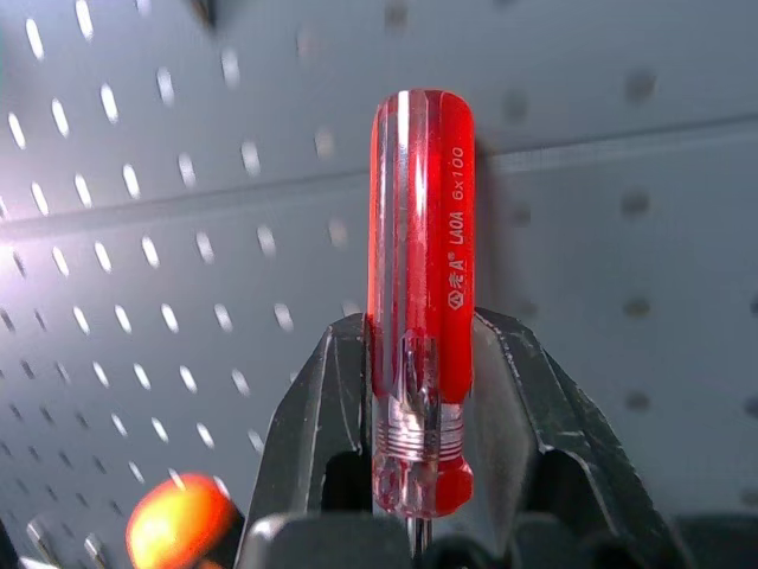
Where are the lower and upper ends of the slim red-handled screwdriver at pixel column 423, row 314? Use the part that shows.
column 422, row 552 and column 422, row 89

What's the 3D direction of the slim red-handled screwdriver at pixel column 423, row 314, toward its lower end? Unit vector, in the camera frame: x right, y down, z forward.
(0.00, 1.00, -0.01)

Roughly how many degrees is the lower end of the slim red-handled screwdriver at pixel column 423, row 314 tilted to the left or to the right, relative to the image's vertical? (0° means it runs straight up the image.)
0°

